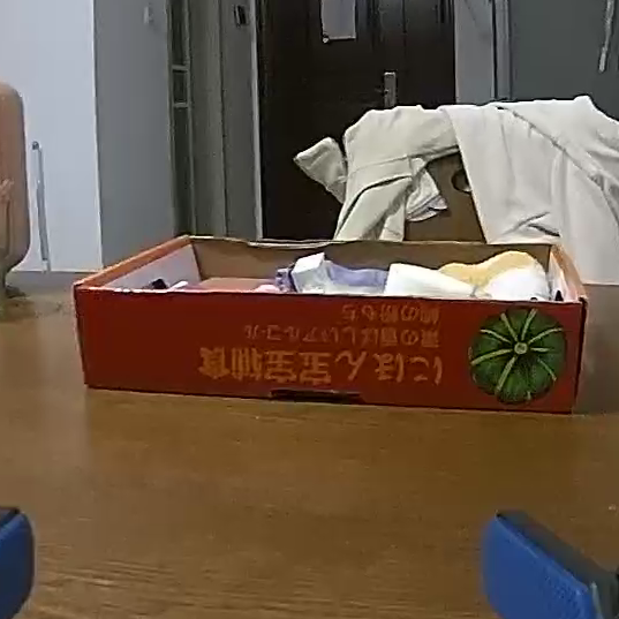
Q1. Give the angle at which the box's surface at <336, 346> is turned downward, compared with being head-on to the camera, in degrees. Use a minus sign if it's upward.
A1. 19

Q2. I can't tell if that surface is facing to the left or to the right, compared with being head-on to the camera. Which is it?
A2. Left

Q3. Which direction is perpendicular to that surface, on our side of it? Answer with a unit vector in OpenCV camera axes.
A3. [-0.20, 0.28, -0.94]

